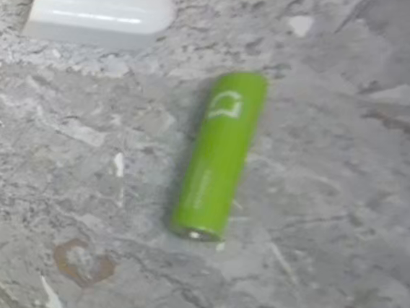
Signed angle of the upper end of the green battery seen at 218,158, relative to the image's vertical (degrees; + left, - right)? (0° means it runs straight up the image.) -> -15
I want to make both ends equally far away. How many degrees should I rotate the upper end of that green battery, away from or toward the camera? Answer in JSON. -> {"turn": "toward", "degrees": 24}
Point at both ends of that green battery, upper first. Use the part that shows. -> 241,72 and 196,240
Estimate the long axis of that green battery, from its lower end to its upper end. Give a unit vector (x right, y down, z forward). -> x=0.17, y=-0.90, z=0.40
